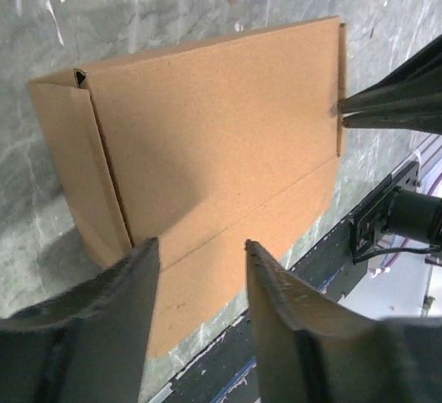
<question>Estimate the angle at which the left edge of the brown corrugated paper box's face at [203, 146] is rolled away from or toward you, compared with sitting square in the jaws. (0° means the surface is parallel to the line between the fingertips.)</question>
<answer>45° toward</answer>
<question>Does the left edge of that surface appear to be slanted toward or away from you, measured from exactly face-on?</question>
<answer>Toward</answer>
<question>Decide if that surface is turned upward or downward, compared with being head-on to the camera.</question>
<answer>Down</answer>
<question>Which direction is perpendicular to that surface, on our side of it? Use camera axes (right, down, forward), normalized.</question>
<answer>[0.72, 0.25, -0.65]</answer>
